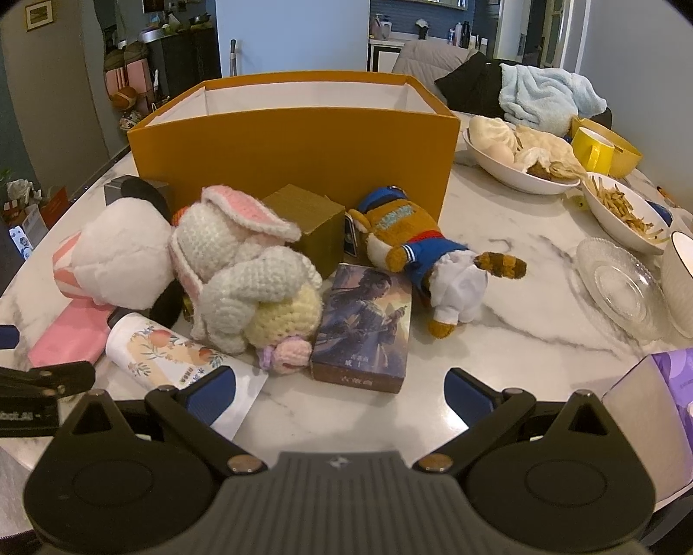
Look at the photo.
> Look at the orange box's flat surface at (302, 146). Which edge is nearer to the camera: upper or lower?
The upper edge.
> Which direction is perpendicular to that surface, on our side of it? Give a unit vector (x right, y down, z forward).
(0.03, 0.70, -0.71)
